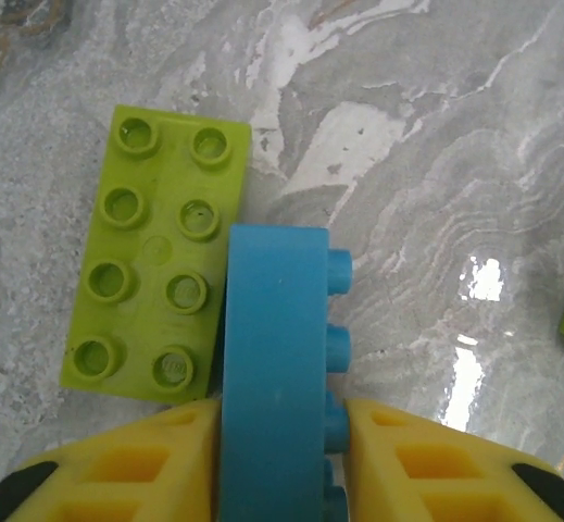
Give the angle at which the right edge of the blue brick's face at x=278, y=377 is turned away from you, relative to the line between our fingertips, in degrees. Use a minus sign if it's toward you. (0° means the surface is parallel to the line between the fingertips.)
3
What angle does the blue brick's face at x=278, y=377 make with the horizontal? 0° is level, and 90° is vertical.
0 degrees
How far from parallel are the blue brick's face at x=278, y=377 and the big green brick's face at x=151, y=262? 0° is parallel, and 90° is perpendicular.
2 degrees
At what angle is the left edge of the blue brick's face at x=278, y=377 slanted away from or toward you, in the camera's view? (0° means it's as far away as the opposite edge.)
toward me by 2 degrees
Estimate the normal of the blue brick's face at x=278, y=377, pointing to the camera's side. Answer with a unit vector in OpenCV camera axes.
[0.05, -0.11, -0.99]
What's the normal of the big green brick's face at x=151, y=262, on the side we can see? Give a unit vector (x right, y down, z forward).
[0.03, -0.09, -1.00]
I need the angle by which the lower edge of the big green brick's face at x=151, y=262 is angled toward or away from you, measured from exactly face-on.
toward me by 5 degrees
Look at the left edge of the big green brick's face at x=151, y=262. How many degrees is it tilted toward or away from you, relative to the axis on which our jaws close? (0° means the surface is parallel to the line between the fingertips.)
toward me by 2 degrees
